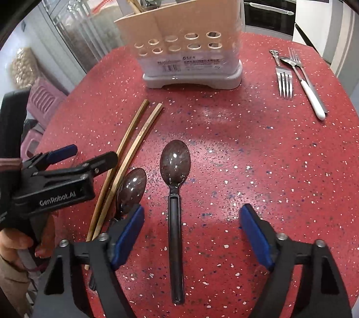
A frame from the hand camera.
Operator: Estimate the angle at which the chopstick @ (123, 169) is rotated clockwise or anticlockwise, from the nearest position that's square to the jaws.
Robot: Clockwise by 25 degrees.
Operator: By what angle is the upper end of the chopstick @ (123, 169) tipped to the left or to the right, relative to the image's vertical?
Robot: Right by 26 degrees.
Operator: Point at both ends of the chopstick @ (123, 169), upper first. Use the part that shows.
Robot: (161, 103) and (94, 240)
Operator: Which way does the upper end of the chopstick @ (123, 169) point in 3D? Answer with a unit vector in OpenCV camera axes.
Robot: (0.40, -0.87, 0.30)
